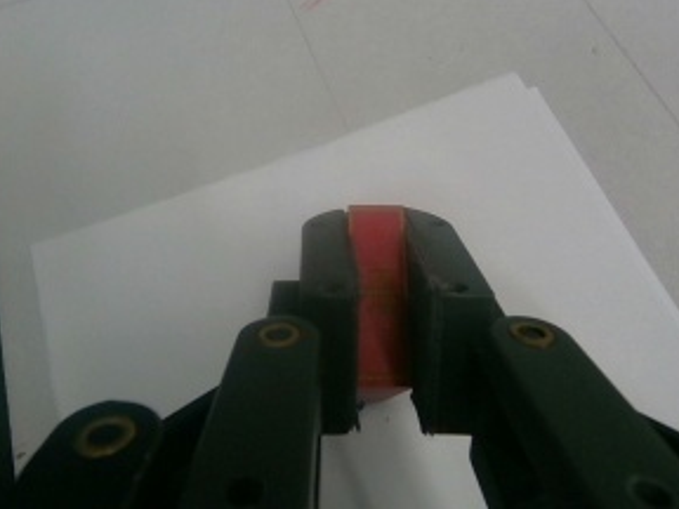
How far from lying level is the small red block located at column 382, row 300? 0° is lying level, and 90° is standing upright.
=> 6 degrees
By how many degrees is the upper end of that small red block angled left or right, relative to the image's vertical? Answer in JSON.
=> {"direction": "left", "degrees": 1}
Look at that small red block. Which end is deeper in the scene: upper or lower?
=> upper
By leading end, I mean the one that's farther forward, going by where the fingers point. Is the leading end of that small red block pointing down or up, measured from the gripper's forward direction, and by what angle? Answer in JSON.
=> {"direction": "up", "degrees": 43}
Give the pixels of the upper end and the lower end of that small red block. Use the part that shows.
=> column 381, row 205 and column 384, row 399
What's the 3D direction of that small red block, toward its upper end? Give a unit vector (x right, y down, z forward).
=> x=0.02, y=-0.90, z=0.43
